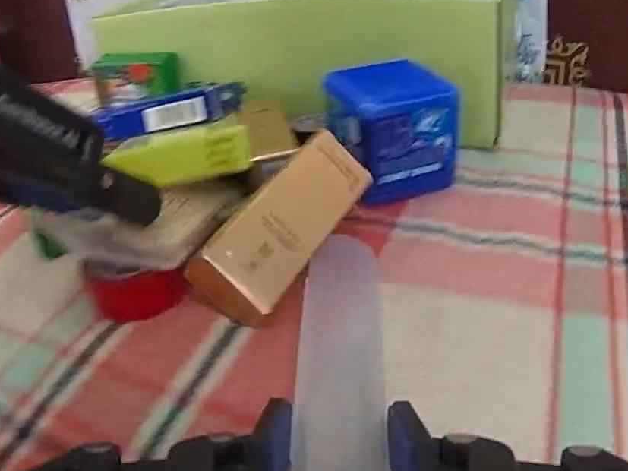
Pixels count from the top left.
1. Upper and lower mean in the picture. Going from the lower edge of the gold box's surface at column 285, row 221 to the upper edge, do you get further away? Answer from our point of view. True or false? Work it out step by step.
Normal (right, down, forward): (0.44, -0.29, -0.85)
Result: True
